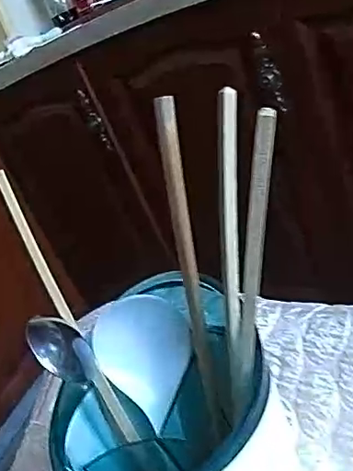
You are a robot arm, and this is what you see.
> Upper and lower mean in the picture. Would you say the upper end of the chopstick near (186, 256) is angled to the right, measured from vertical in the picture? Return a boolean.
False
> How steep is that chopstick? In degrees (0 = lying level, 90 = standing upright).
67°
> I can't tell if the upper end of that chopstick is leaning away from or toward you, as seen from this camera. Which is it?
Toward me
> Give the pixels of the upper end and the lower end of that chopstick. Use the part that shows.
(164, 95) and (215, 418)
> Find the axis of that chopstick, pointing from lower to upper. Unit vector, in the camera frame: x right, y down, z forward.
[-0.17, -0.98, -0.13]
